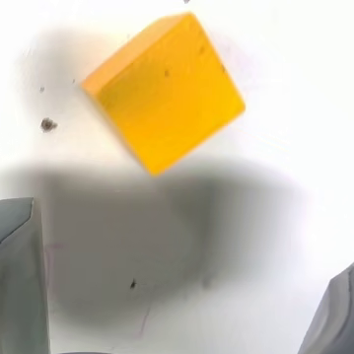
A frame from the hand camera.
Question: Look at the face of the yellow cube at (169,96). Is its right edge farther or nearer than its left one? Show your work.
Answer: Normal (right, down, forward): x=0.34, y=0.31, z=-0.89
Result: Farther.

